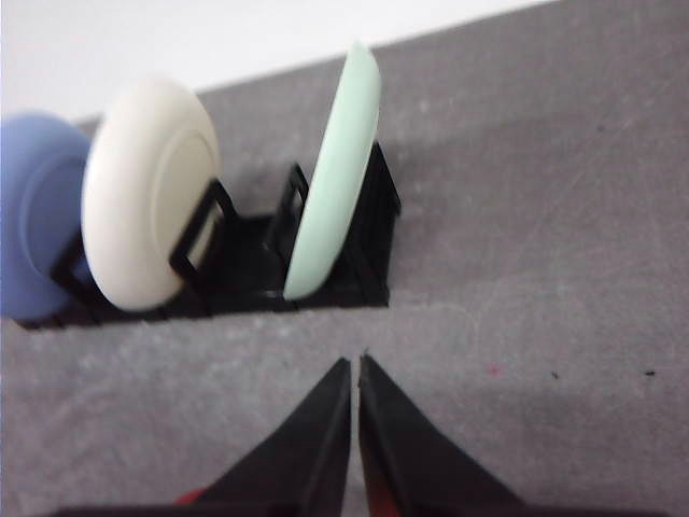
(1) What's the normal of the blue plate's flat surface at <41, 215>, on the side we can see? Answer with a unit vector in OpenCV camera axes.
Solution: x=0.98, y=0.15, z=-0.14
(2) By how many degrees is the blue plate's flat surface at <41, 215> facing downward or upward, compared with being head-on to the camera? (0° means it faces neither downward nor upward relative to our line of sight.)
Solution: down by 10°
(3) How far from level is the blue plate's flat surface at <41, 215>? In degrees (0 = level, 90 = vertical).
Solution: 71°
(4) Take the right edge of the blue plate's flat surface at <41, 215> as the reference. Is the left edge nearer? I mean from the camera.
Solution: yes
